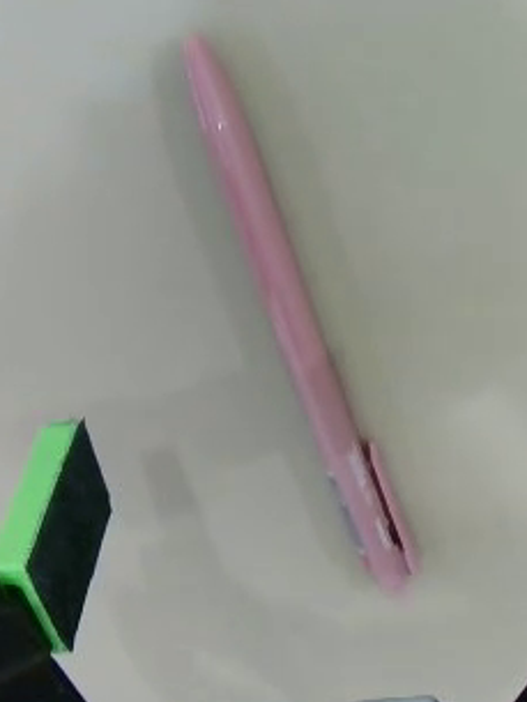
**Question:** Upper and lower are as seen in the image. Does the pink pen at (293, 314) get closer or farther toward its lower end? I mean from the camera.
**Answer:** Farther

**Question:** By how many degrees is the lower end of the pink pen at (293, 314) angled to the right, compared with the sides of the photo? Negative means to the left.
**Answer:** 21

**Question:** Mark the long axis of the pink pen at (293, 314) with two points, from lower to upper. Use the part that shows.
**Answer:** (401, 588) and (190, 38)

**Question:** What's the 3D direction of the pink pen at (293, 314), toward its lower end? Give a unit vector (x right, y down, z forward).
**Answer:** (0.34, 0.84, 0.43)

